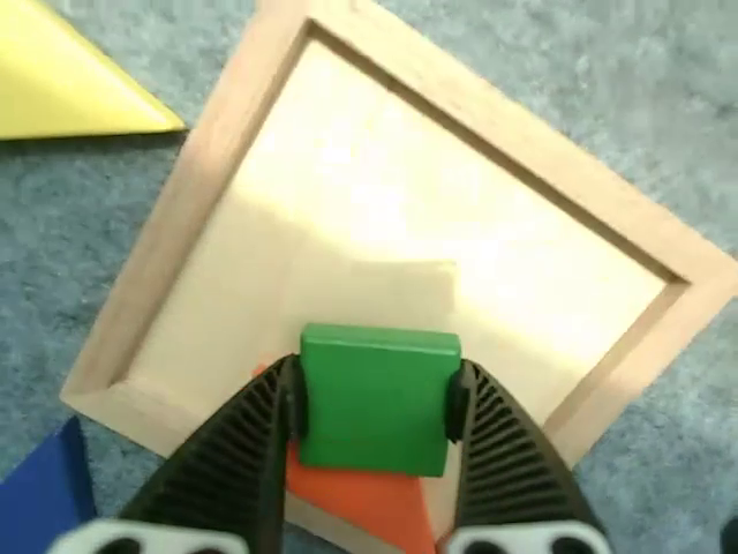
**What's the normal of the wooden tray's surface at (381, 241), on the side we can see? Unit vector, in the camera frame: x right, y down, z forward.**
x=-0.04, y=0.29, z=-0.96

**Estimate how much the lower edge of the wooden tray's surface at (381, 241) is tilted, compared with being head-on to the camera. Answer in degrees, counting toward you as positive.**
-13

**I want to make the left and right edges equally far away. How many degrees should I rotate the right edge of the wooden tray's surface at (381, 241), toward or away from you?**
Turn it 1° away from me.

